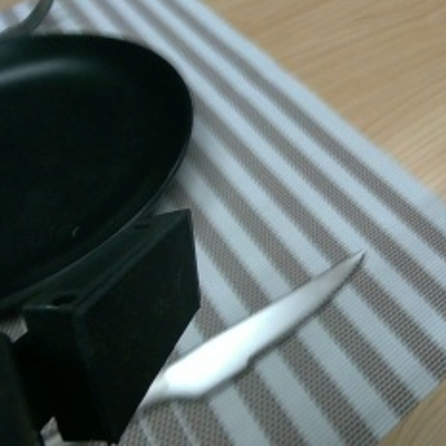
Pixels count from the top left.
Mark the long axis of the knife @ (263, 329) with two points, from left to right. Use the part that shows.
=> (139, 412) and (366, 259)
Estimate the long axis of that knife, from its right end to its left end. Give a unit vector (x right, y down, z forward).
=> x=-0.86, y=0.49, z=-0.12
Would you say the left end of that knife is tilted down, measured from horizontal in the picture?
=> yes
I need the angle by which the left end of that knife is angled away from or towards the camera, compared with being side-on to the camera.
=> towards by 4 degrees
